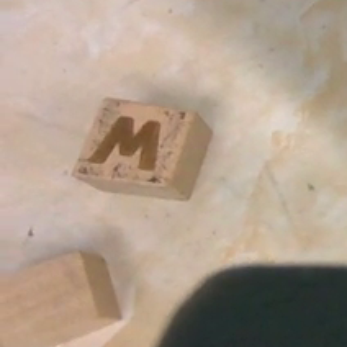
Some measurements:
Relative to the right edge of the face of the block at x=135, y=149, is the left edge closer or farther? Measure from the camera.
farther
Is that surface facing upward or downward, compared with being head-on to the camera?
upward
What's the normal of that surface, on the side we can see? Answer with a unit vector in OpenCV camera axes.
x=-0.24, y=-0.20, z=-0.95
